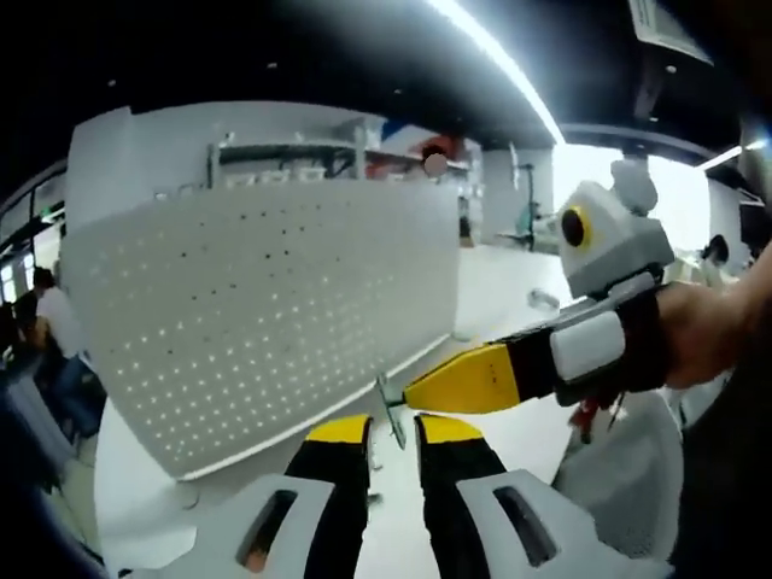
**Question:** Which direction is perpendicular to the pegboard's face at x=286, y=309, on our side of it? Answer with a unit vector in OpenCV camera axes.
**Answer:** (0.70, 0.19, -0.69)

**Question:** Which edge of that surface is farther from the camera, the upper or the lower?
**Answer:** lower

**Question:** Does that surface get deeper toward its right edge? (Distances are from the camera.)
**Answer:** yes

